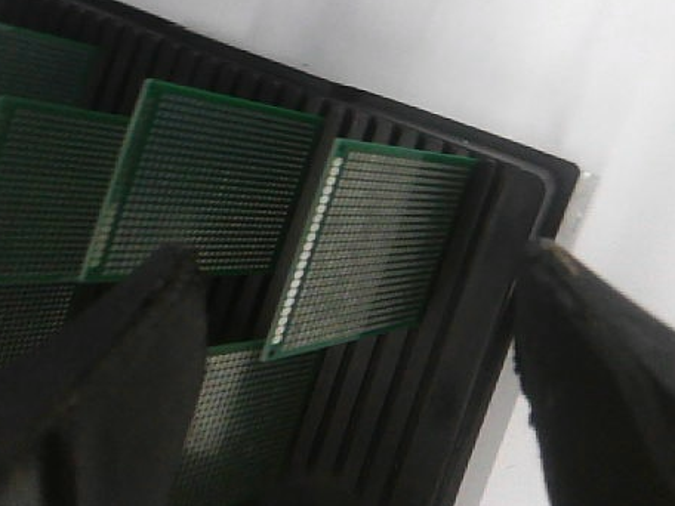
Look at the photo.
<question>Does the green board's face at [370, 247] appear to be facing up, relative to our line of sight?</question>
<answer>nope</answer>
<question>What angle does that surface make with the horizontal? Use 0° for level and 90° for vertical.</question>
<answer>75 degrees</answer>
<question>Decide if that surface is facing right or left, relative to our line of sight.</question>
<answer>right</answer>
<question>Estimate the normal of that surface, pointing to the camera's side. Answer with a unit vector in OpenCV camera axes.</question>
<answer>[0.75, 0.39, -0.53]</answer>
